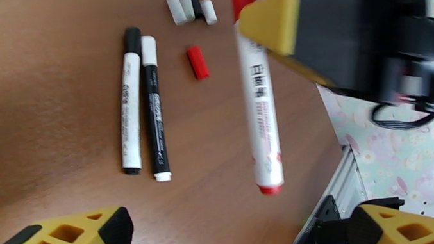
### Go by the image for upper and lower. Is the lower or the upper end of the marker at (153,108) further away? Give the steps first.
Ends: upper (149,35); lower (163,181)
Axis, lower to upper (right, down, forward): (-0.16, -0.97, 0.20)
Result: The upper end

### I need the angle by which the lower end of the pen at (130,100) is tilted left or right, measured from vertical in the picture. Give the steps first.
Ends: lower (132,174); upper (134,27)
Result: 1 degree left

